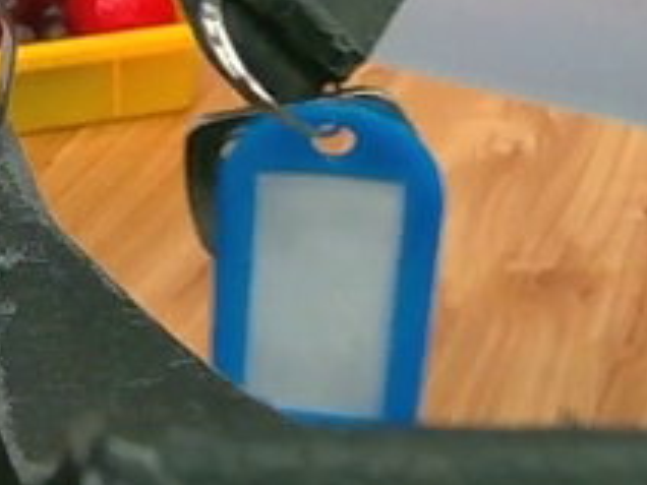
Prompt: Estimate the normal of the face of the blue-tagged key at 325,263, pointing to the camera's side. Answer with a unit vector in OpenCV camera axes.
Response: x=0.02, y=0.40, z=-0.92

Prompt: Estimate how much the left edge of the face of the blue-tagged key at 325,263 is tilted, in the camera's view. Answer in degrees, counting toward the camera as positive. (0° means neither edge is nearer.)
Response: 1

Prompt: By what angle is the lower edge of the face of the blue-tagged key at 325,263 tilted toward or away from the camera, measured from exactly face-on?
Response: 24° away.

